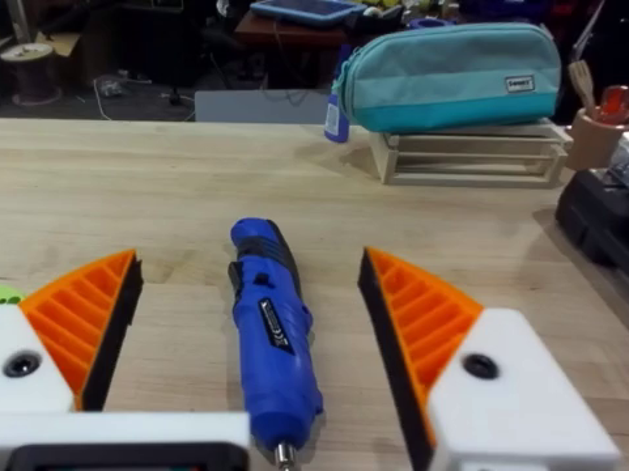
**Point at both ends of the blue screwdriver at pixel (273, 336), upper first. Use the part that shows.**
(256, 217) and (291, 470)

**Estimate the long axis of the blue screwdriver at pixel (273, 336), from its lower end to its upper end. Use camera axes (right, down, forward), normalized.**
[-0.17, -0.61, 0.77]

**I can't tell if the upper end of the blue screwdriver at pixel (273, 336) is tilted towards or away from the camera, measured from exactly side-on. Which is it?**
Away from the camera

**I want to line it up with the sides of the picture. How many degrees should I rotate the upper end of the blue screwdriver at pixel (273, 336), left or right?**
Turn it right by 8 degrees

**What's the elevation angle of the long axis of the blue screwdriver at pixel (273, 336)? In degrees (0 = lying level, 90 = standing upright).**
1 degree

